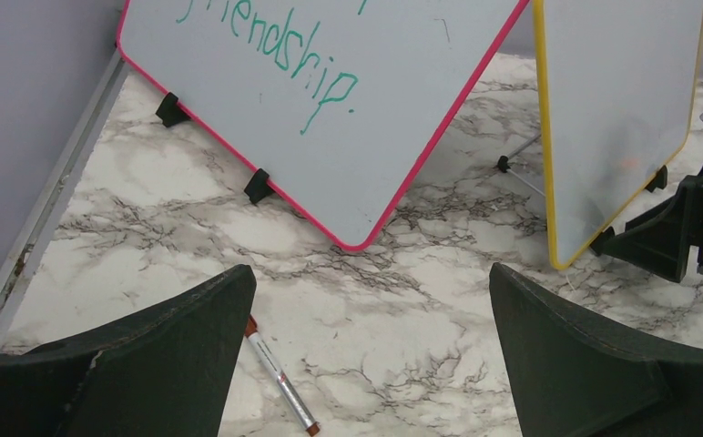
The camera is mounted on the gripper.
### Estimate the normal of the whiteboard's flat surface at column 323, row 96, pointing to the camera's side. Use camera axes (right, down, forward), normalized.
x=-0.50, y=0.12, z=-0.86

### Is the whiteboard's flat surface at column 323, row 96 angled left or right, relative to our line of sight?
Left.

